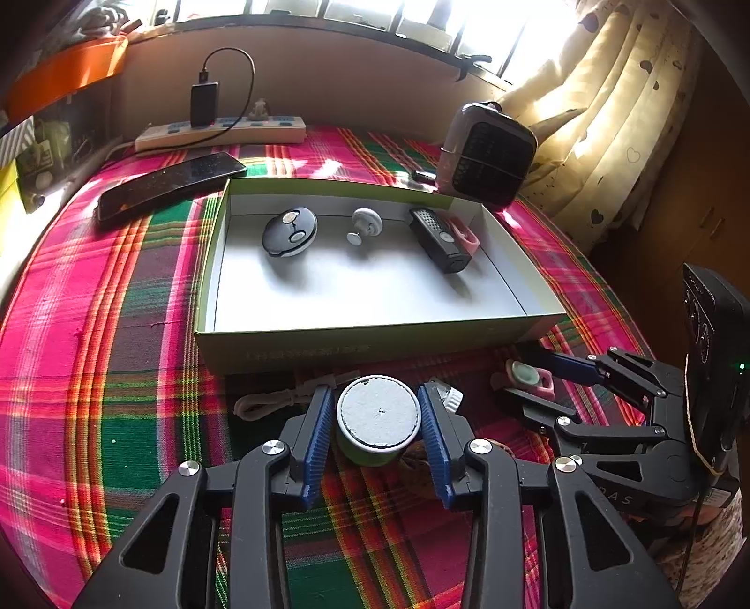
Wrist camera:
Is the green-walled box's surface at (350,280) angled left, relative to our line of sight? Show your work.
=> Normal (right, down, forward): [0.27, -0.63, -0.73]
Result: Nope
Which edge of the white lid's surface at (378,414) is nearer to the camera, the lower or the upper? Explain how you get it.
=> Normal (right, down, forward): [0.17, -0.67, -0.72]
Result: Lower
